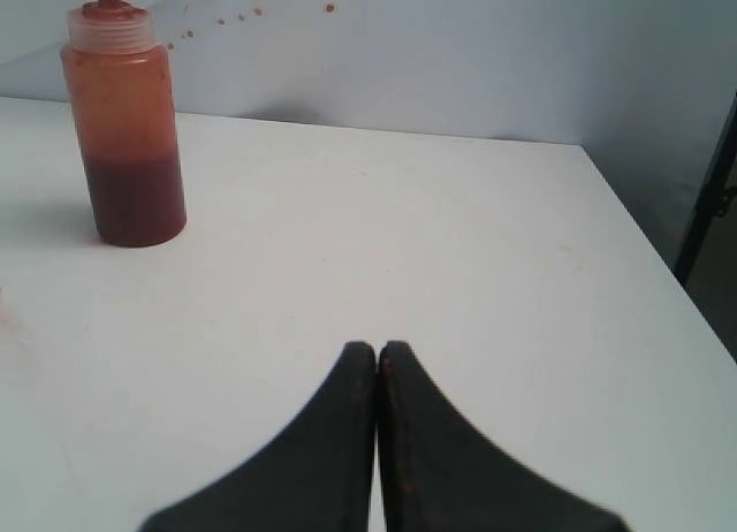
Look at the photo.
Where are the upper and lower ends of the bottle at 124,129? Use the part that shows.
106,0 and 141,246

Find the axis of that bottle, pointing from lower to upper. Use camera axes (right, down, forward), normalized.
[0.09, -0.83, -0.55]

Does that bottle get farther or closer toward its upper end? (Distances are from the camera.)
Closer.

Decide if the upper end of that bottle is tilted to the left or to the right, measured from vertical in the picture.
To the left.

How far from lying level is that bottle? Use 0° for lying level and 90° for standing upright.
89 degrees.

